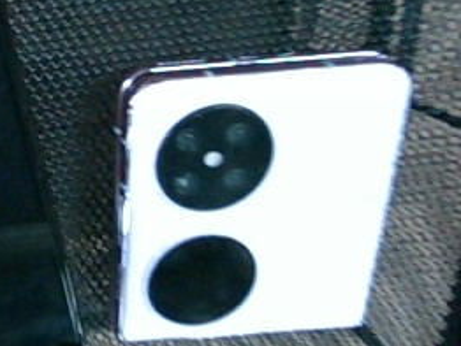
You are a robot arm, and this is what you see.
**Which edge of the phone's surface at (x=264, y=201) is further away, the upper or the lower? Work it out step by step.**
Normal (right, down, forward): (0.40, 0.45, -0.80)
Result: lower

